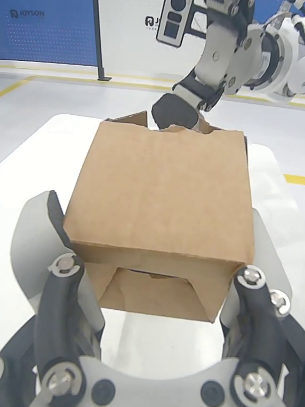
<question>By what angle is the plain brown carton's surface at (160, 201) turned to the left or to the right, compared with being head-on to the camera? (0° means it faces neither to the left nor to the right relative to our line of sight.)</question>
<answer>Right by 2°.</answer>
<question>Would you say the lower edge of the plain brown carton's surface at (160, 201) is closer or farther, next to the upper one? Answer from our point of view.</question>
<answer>Closer.</answer>
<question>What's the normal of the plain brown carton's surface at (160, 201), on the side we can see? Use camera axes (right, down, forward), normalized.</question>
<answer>[0.00, -0.56, -0.83]</answer>
